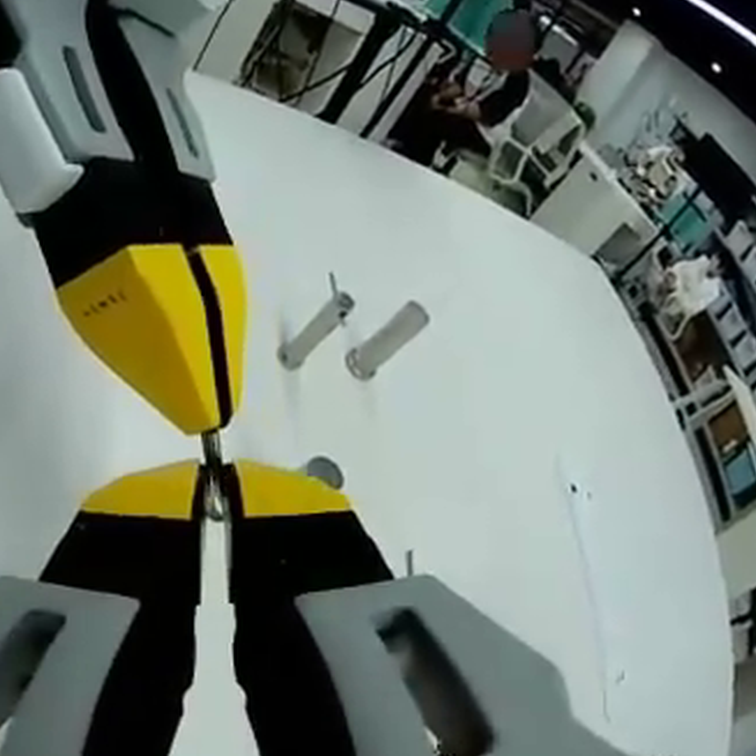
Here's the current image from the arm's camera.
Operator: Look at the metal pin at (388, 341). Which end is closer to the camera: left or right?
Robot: The right end
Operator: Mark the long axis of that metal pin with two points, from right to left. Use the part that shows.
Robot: (423, 308) and (351, 373)
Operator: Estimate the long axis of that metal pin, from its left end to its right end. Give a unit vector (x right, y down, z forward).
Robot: [0.63, -0.51, -0.59]
